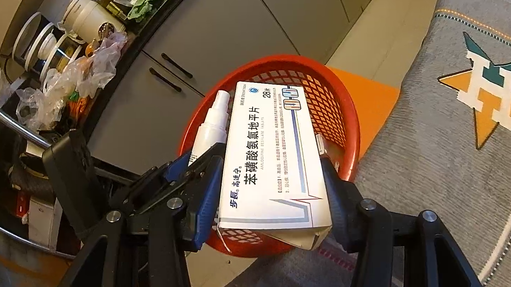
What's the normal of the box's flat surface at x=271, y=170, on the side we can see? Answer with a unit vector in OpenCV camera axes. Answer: [0.01, -0.64, -0.77]
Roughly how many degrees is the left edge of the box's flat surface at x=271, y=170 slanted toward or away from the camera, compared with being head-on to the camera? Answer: Toward the camera by 5 degrees.
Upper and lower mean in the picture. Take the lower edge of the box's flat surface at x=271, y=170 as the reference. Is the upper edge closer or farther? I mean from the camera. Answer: Farther.
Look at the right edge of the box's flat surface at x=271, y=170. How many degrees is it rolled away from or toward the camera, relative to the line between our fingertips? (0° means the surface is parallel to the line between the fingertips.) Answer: Away from the camera by 3 degrees.
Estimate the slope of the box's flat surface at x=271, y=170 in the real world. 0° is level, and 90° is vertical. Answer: 37 degrees.
